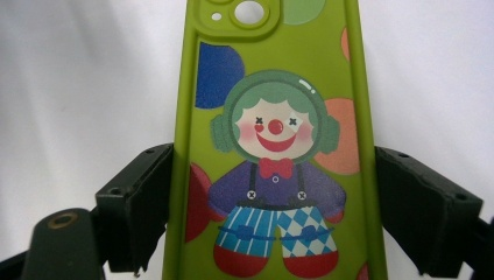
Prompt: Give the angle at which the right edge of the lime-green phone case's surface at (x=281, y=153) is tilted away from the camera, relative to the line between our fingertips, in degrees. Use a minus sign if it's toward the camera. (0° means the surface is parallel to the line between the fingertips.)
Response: -1

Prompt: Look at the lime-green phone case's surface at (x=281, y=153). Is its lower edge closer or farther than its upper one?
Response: Closer.

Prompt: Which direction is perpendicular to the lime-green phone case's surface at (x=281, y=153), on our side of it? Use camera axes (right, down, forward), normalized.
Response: (-0.01, -0.26, -0.96)

